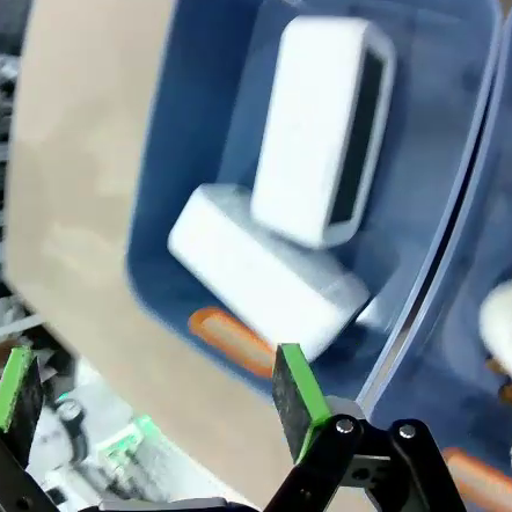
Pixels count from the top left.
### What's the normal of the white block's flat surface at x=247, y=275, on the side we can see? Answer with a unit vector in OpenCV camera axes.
(-0.52, 0.14, -0.84)

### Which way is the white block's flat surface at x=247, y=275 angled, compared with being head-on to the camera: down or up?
down

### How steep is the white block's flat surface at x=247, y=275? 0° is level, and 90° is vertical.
3 degrees

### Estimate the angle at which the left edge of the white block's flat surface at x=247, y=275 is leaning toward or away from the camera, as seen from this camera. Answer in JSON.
{"direction": "away", "degrees": 33}

